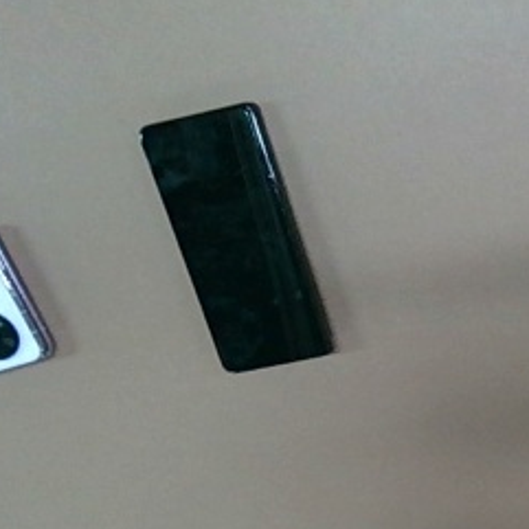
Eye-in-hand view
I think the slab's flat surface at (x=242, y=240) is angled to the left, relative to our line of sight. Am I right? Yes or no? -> yes
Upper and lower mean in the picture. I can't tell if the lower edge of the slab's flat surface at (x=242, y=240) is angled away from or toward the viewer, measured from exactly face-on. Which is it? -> away from the viewer
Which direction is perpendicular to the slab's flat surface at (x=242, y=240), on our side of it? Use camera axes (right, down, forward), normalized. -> x=-0.34, y=0.21, z=-0.92
